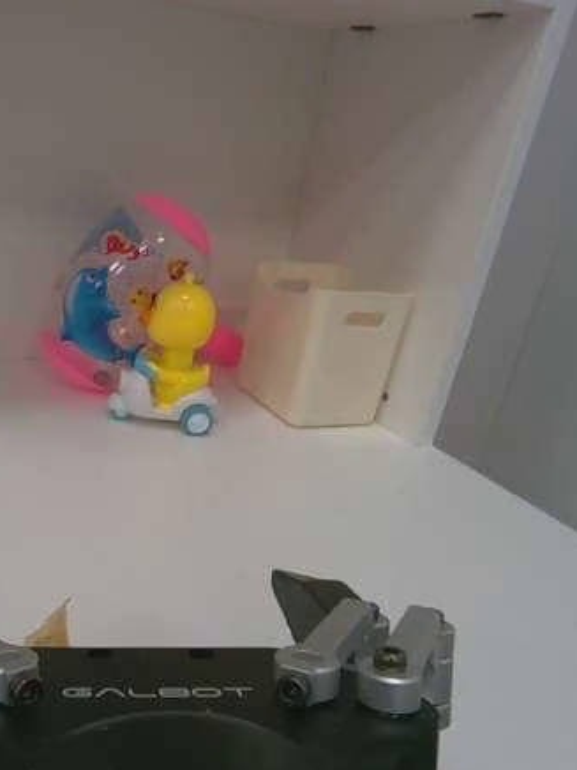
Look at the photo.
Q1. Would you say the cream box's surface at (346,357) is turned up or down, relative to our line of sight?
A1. Down

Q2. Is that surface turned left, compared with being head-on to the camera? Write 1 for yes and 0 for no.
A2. 0

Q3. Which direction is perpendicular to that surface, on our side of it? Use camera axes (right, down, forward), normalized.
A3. x=0.50, y=0.38, z=-0.78

